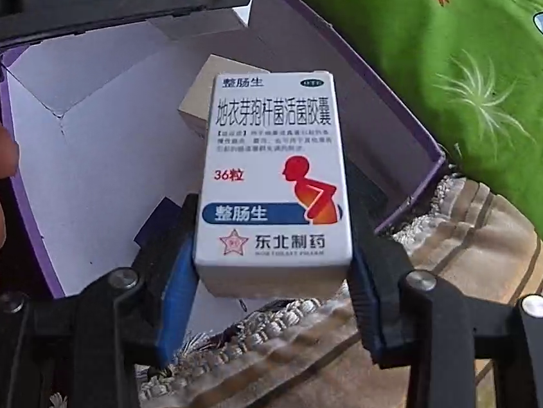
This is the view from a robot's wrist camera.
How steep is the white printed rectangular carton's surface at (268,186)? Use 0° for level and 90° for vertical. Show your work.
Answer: Normal (right, down, forward): [-0.07, -0.35, -0.93]
Up: [-0.10, -0.25, -0.96]
Result: 6°.
